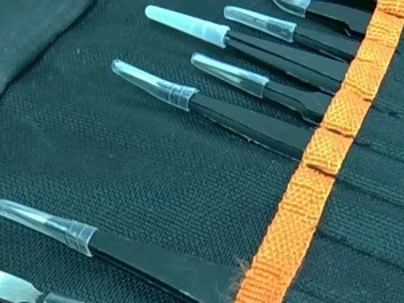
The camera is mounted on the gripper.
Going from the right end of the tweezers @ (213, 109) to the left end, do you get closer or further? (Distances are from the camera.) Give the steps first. Ends: left (111, 67); right (306, 148)
Axis, right to left (right, down, forward): (-0.85, -0.34, 0.41)
Result: further
